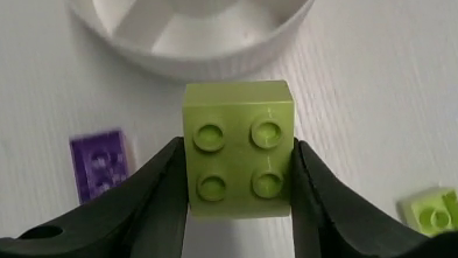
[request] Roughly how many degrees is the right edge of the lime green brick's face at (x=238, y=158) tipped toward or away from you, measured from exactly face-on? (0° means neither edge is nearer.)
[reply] away by 4°
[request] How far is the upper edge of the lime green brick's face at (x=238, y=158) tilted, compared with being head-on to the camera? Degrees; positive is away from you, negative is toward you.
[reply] -21
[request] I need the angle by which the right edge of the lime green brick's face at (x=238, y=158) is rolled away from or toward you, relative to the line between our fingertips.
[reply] away by 6°
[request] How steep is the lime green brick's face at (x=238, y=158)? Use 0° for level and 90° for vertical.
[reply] 21°
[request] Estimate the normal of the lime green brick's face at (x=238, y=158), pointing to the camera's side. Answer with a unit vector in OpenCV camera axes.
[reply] x=0.04, y=0.29, z=-0.96
